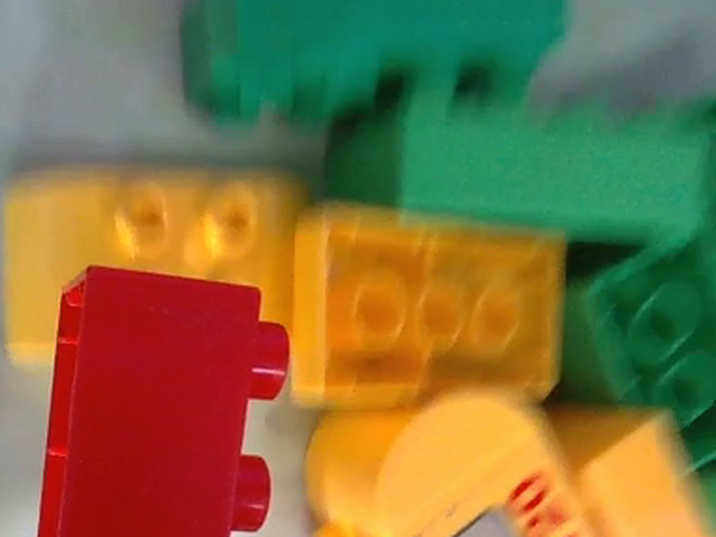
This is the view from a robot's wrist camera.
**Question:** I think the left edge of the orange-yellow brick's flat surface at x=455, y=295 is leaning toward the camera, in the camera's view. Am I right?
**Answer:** yes

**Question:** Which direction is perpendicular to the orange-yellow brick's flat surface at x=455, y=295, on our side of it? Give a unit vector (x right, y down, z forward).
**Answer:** [0.65, -0.03, -0.76]

